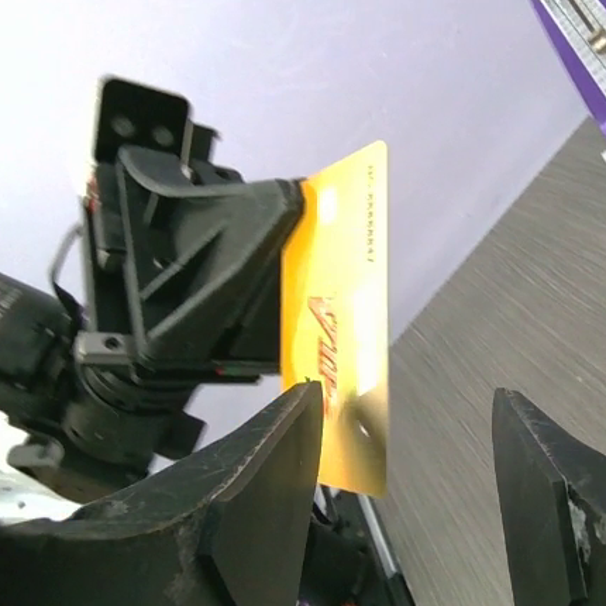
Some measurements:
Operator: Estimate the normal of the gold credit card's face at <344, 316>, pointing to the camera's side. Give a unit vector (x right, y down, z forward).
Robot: x=-0.87, y=-0.11, z=-0.48
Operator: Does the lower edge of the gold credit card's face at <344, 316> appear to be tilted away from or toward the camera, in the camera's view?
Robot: Toward the camera
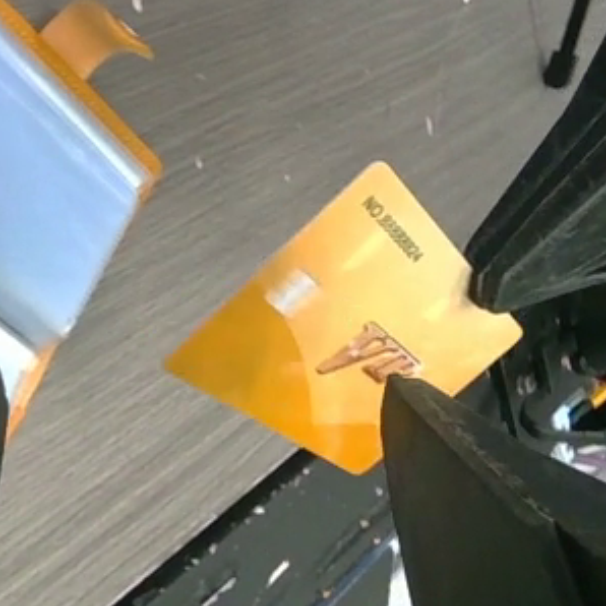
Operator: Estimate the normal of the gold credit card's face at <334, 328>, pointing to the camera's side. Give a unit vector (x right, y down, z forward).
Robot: x=0.48, y=0.57, z=-0.66
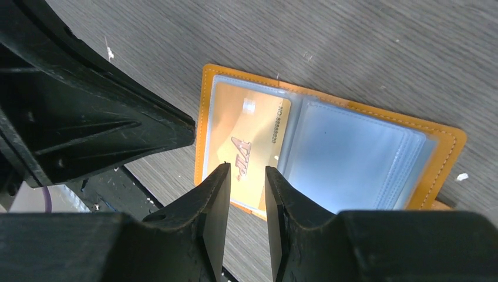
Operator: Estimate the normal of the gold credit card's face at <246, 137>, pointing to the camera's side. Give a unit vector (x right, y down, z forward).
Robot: x=-0.50, y=0.23, z=-0.84
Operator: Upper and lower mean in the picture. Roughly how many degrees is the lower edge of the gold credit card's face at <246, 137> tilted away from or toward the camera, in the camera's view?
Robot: 15 deg away from the camera
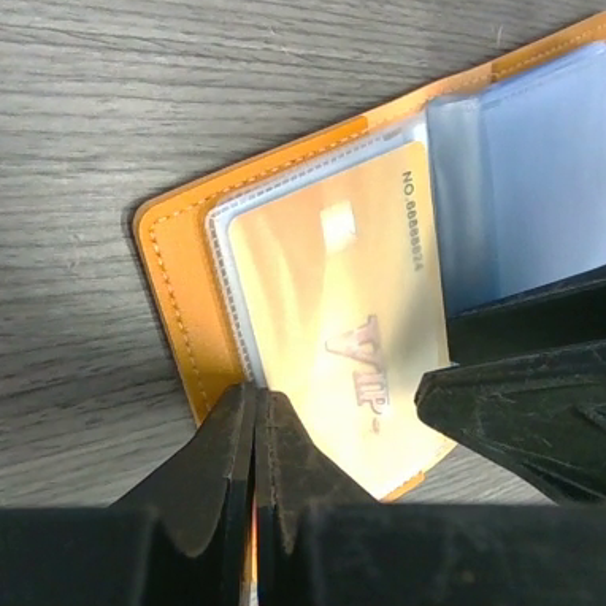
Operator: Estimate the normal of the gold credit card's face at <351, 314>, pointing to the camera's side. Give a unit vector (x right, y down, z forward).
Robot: x=0.60, y=0.22, z=-0.77
